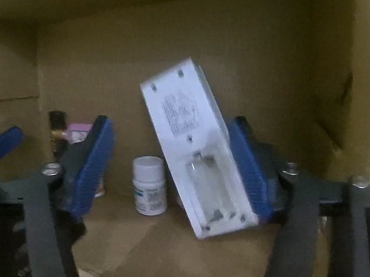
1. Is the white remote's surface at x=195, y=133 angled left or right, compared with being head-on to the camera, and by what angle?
22° left
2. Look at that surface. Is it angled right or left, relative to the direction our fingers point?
left
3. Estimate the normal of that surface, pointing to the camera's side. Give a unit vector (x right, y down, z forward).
x=-0.41, y=0.06, z=-0.91
